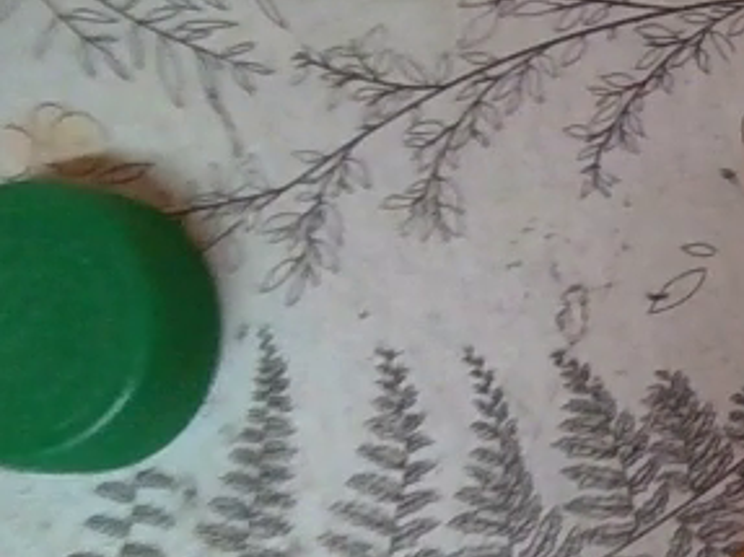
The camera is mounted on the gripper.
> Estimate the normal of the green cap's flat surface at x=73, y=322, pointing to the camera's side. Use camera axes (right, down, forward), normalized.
x=-0.50, y=-0.13, z=-0.86
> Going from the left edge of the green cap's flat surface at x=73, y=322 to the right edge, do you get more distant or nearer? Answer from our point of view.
Nearer.
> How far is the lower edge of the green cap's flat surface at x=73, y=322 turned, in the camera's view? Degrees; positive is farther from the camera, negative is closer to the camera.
-6
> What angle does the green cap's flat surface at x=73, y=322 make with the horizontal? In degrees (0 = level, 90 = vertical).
1°.
